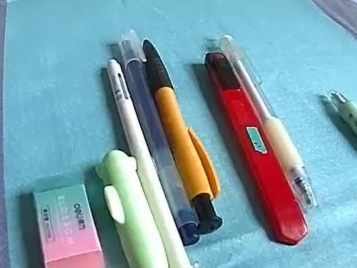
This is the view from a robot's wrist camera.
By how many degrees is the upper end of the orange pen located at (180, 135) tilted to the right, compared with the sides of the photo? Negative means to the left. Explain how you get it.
Ends: upper (143, 41); lower (218, 229)
Result: -22

